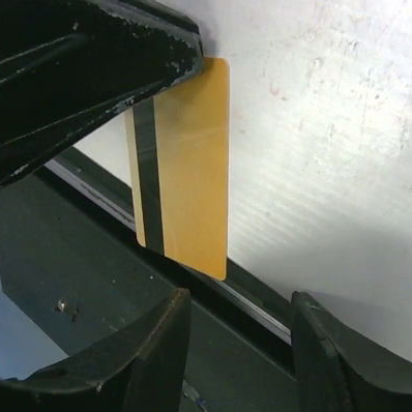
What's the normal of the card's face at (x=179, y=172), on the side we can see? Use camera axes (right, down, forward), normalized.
x=-0.64, y=0.29, z=-0.71

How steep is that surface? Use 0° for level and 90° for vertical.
1 deg

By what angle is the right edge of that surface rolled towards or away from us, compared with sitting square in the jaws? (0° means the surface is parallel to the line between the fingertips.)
34 deg towards

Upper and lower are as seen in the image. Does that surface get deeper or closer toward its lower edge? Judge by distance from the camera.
deeper

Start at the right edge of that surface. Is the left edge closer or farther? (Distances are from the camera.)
farther

